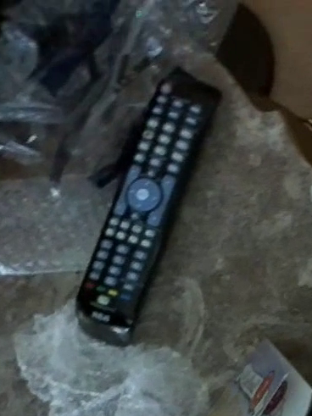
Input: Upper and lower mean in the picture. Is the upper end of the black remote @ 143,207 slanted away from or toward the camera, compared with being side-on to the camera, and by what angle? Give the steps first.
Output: Ends: upper 194,76; lower 93,338
Axis, lower to upper (right, down, forward): x=0.36, y=-0.92, z=0.13
Result: 7 degrees away from the camera
